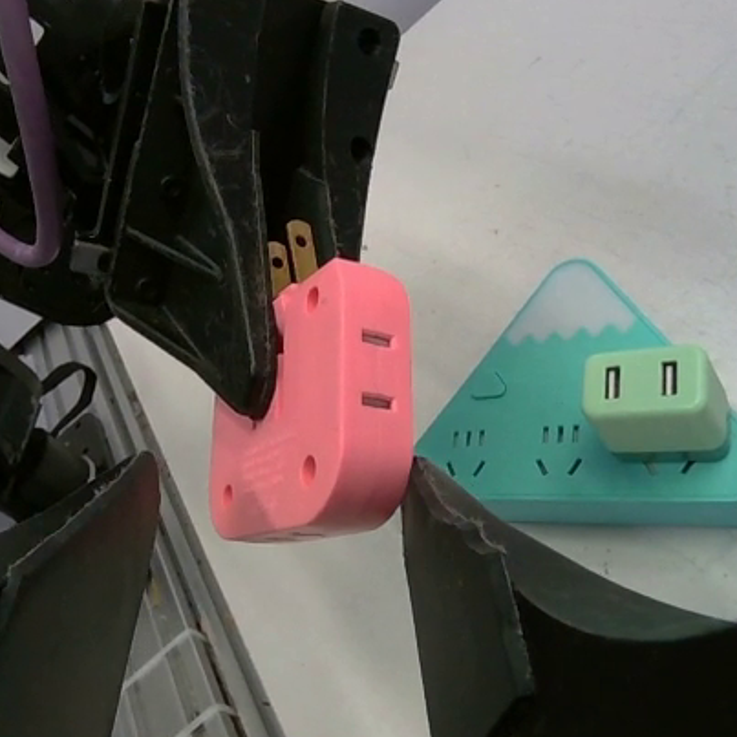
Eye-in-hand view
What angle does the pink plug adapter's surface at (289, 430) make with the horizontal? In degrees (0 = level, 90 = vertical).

32 deg

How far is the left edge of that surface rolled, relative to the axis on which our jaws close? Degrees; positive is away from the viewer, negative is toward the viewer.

60

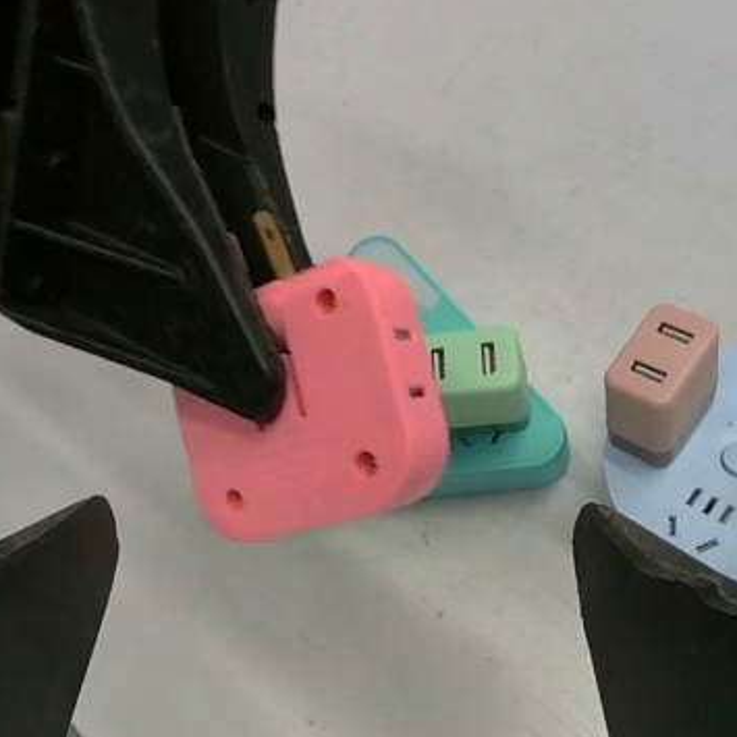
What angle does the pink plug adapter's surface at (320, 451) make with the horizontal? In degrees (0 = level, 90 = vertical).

38 deg

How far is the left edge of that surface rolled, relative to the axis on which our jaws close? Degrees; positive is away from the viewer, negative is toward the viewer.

33

